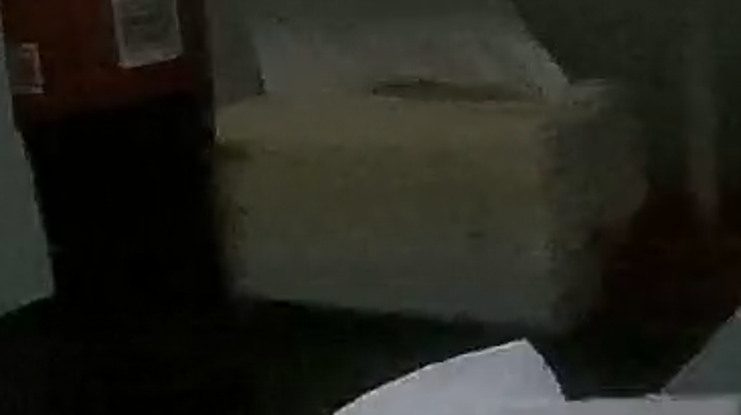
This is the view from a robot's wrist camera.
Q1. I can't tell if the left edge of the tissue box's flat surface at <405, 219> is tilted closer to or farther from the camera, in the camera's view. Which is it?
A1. farther

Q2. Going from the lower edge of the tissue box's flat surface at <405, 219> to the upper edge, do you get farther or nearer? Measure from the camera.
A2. nearer

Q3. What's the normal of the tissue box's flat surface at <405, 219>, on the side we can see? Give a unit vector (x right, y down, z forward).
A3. x=-0.50, y=0.23, z=-0.83

